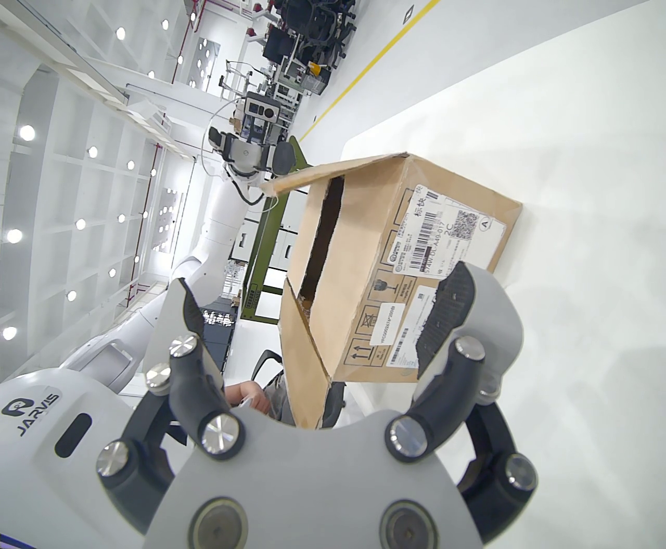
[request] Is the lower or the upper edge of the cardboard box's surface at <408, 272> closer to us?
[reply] the upper edge
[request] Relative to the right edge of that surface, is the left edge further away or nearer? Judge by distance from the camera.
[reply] nearer
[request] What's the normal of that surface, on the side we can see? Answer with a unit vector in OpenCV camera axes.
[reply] x=0.29, y=0.36, z=-0.89
